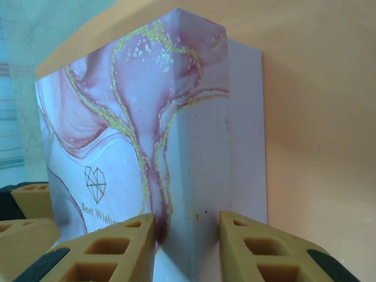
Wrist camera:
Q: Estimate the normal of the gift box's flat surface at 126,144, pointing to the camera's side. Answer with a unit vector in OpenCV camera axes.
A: [-0.66, 0.15, -0.73]
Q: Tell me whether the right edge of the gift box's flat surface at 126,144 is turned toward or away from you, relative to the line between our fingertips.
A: toward
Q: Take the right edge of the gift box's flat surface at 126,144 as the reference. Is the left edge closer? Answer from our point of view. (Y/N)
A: N
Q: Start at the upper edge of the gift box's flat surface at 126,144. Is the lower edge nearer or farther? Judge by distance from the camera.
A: farther
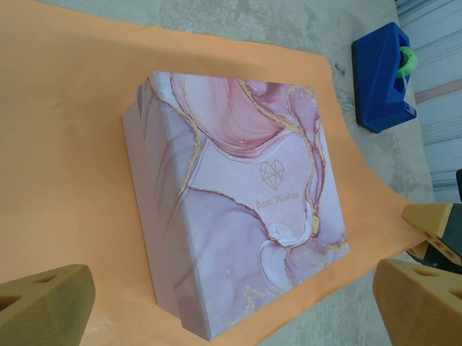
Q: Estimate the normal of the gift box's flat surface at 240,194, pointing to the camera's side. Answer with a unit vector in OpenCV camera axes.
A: [0.61, -0.16, -0.77]
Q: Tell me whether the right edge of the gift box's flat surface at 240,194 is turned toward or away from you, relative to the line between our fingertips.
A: away
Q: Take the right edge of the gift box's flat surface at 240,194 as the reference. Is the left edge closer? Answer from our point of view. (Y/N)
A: Y
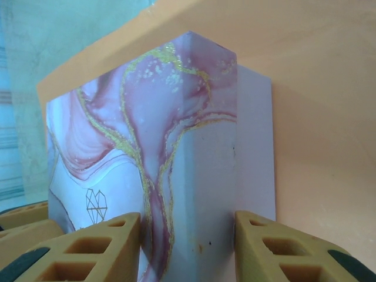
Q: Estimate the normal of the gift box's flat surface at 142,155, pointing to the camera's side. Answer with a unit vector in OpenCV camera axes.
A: [-0.68, 0.05, -0.73]
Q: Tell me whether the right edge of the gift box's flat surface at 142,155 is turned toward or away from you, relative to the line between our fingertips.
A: toward
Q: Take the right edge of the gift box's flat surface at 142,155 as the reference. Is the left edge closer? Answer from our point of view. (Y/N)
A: N
